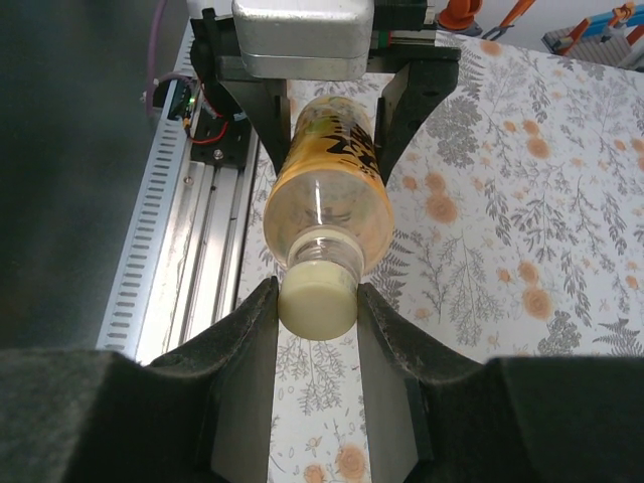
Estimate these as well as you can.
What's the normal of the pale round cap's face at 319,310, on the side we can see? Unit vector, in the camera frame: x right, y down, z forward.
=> (-0.03, 0.51, -0.86)
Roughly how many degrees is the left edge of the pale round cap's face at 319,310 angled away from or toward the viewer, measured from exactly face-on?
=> 3° away from the viewer
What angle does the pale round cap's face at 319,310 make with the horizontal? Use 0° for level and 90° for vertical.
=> 55°
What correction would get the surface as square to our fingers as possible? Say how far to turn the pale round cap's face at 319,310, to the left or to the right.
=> turn it 1° to the right
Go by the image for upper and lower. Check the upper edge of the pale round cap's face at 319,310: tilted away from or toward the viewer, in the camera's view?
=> toward the viewer
